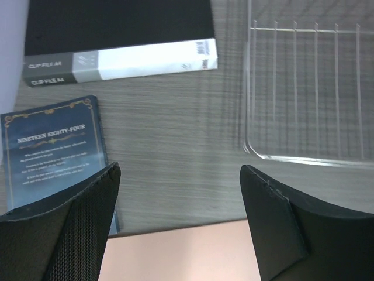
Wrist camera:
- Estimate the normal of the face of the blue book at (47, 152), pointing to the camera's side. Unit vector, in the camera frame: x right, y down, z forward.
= x=-0.03, y=-0.20, z=-0.98
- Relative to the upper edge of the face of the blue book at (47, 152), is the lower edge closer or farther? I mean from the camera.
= Closer.
